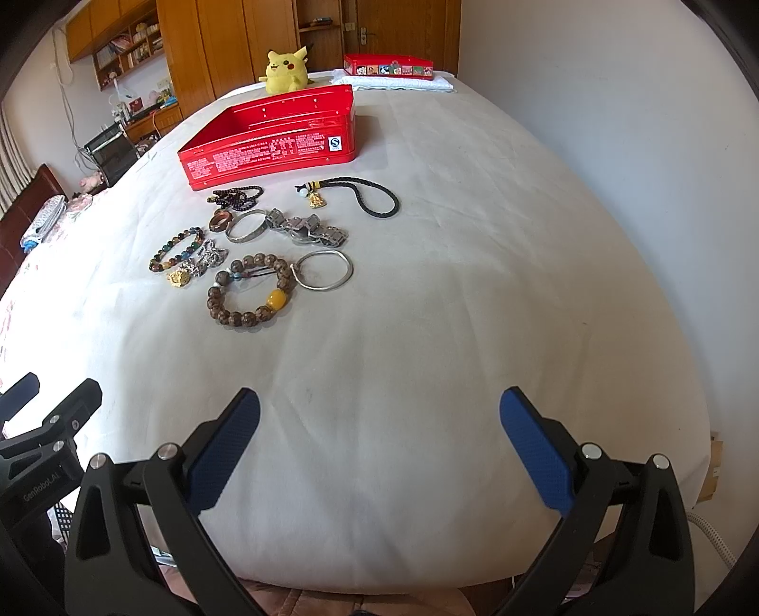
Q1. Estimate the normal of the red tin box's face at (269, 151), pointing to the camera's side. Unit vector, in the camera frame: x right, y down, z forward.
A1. (0.08, 0.80, -0.60)

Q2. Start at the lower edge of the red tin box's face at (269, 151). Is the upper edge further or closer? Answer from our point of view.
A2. Closer

